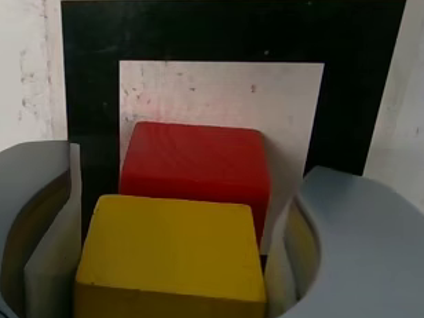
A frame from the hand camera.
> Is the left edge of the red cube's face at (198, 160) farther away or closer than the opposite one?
closer
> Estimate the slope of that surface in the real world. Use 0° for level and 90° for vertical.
90°
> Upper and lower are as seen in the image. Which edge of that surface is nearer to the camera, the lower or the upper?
lower
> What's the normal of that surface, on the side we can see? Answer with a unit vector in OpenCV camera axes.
[0.10, -0.91, -0.41]
